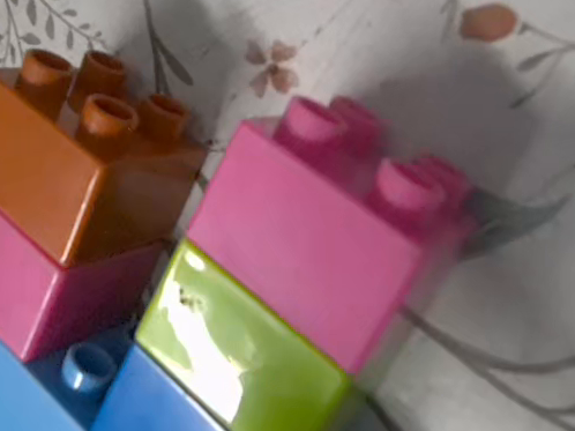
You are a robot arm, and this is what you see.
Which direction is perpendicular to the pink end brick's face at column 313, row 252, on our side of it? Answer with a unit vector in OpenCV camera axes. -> (-0.45, 0.13, -0.89)
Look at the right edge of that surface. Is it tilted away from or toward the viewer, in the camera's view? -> Toward
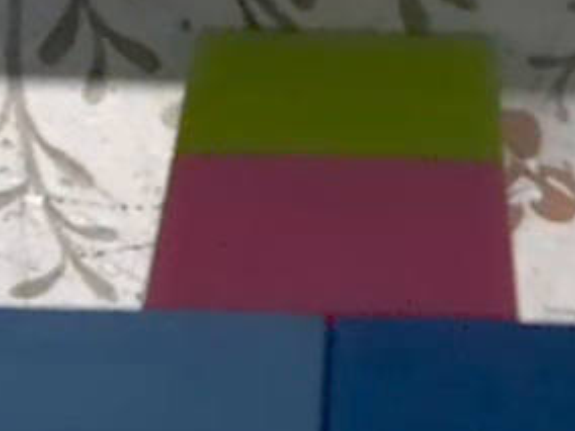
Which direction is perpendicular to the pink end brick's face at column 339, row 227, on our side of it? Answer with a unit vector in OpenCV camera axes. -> (-0.01, -0.75, -0.67)
